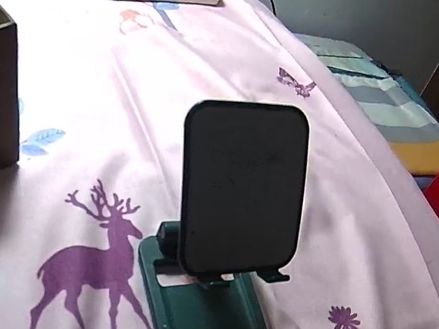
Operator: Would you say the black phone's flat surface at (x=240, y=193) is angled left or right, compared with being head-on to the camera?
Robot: Right
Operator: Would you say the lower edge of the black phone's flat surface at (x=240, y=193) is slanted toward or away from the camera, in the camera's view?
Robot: Away
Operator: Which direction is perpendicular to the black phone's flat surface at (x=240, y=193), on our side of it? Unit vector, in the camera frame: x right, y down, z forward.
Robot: [0.45, 0.17, -0.88]
